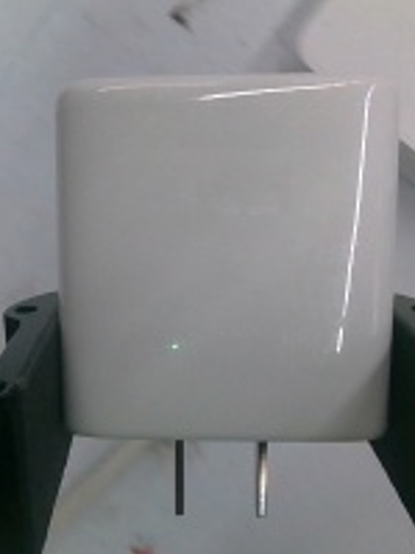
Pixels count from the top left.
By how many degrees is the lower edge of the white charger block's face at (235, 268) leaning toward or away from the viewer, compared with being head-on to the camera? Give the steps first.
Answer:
Normal (right, down, forward): x=0.02, y=0.05, z=-1.00
Result: 2° away from the viewer
